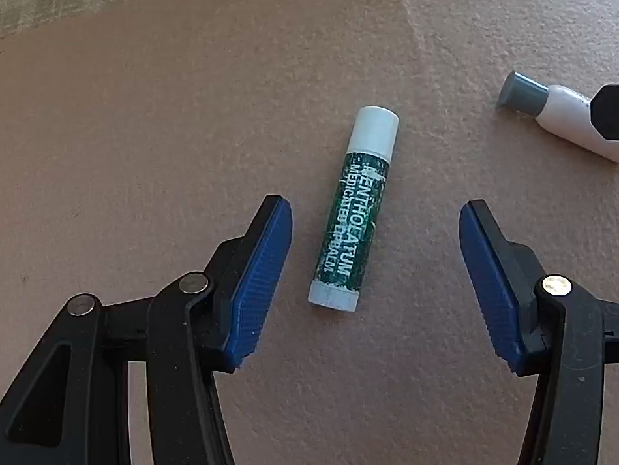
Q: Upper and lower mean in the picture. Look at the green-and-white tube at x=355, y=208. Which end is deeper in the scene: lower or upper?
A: the upper end
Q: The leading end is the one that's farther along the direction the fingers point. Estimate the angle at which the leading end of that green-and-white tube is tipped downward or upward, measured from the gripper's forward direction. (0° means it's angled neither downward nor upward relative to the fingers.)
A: 47 degrees upward
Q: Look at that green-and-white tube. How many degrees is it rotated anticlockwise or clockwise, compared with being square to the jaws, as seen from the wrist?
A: 17 degrees clockwise
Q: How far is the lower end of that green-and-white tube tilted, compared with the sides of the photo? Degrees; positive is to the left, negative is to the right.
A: 14
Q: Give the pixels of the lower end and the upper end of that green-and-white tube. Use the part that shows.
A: x=330, y=308 and x=379, y=107
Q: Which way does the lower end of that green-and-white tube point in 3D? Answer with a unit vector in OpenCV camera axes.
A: [-0.26, 0.96, -0.11]
